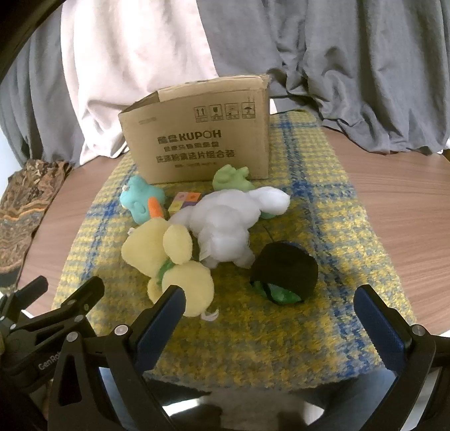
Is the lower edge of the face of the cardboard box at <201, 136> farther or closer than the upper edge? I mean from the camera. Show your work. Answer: Normal (right, down, forward): x=-0.18, y=0.75, z=-0.64
Result: Farther.
